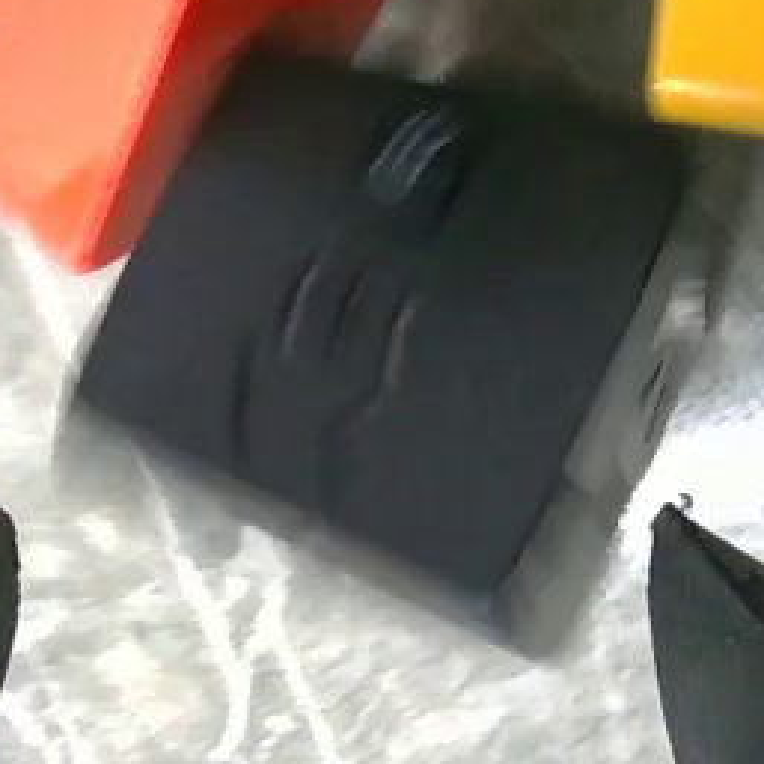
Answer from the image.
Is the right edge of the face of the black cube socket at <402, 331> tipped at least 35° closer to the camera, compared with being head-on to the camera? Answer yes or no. no
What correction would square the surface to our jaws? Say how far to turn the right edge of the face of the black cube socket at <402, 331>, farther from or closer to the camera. turn it farther from the camera by 18°
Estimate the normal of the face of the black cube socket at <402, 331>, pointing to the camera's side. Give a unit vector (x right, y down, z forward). x=-0.30, y=0.02, z=-0.95
